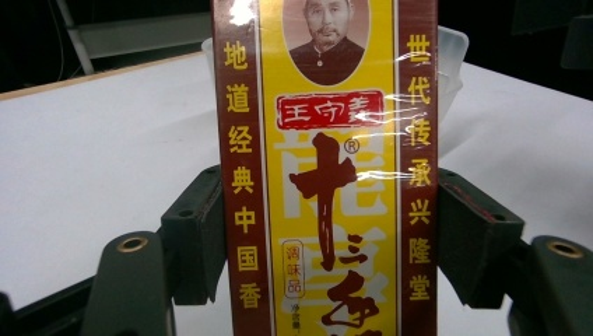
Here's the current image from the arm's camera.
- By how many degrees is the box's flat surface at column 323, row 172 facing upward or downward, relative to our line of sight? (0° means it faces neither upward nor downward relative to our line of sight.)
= down by 7 degrees
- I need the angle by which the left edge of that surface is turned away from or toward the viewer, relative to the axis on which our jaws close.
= toward by 1 degree
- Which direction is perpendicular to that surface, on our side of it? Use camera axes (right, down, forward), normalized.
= x=0.01, y=0.11, z=-0.99
